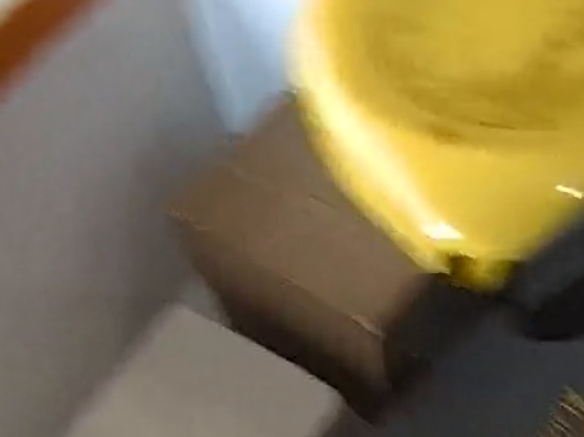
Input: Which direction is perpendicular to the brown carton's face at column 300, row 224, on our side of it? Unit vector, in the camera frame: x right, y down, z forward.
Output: (-0.18, -0.55, -0.82)
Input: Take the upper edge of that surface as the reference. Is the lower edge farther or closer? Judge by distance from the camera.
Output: Closer.
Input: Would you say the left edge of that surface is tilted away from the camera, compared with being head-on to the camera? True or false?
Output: True.
